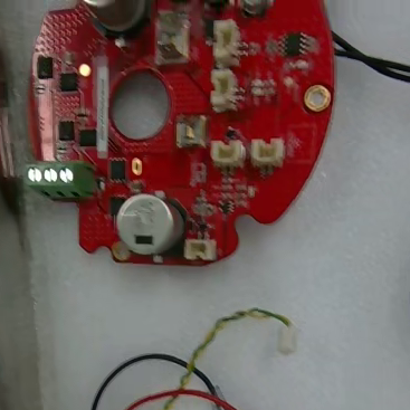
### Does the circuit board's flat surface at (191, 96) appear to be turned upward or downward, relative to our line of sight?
Up

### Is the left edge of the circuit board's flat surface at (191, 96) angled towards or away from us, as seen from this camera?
Away

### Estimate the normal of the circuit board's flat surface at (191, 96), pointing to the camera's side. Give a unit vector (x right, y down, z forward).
x=-0.16, y=-0.08, z=-0.98

